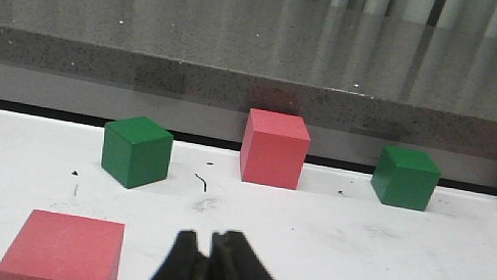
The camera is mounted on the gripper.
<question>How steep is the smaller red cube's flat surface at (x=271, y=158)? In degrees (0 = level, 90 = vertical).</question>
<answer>89 deg</answer>
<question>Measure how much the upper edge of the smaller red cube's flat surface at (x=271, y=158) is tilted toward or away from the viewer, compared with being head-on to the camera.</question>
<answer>29 deg toward</answer>
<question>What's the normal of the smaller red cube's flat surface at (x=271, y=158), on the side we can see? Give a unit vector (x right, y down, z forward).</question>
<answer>(0.04, 0.44, -0.89)</answer>
